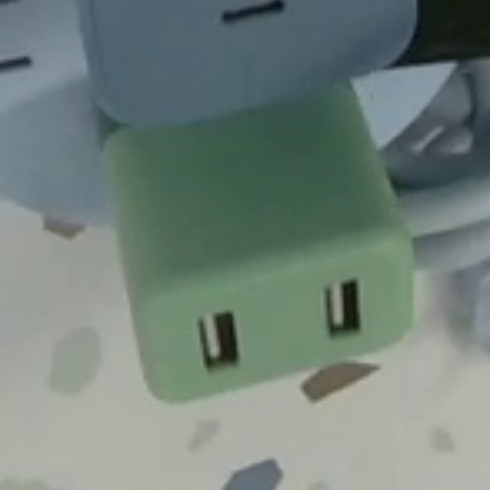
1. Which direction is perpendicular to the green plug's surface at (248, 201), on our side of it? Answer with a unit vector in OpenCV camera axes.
[-0.15, -0.67, -0.73]
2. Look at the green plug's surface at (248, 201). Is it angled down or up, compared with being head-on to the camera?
Up
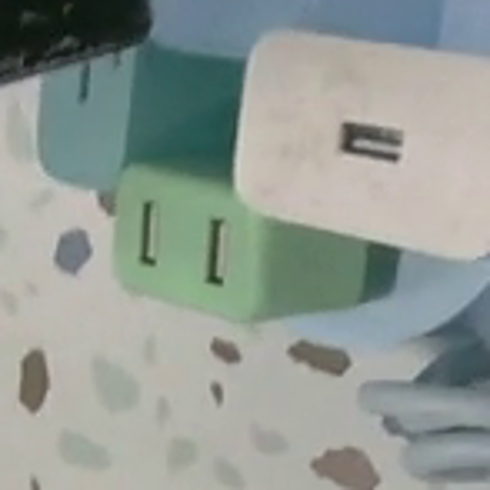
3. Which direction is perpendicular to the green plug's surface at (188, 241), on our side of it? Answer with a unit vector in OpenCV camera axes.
[-0.65, 0.10, -0.75]
